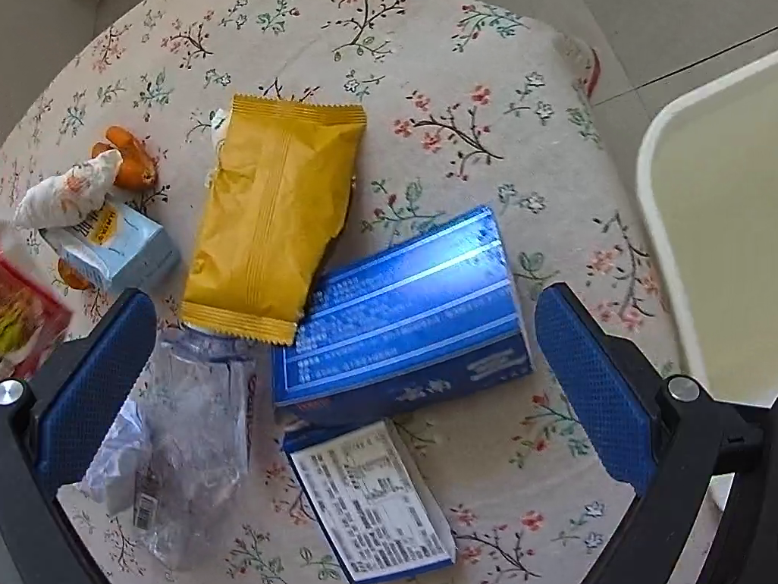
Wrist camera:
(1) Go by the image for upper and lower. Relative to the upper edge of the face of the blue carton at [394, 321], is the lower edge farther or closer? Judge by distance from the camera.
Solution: closer
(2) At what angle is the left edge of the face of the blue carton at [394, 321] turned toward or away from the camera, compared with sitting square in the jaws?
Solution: 30° away
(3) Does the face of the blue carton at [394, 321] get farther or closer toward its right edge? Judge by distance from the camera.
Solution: closer
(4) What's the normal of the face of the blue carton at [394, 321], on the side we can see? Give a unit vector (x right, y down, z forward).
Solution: (-0.42, -0.34, -0.84)
